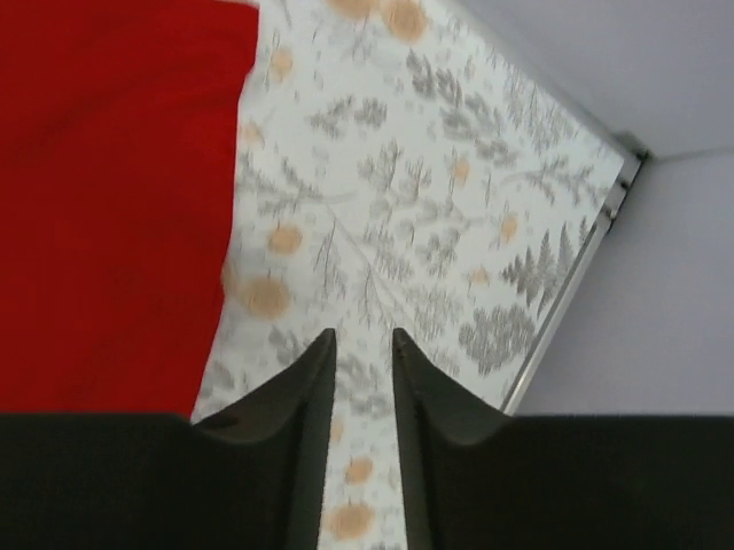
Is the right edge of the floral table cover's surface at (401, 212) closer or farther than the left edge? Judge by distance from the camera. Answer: farther
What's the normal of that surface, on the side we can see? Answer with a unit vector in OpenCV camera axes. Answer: x=0.32, y=0.11, z=-0.94
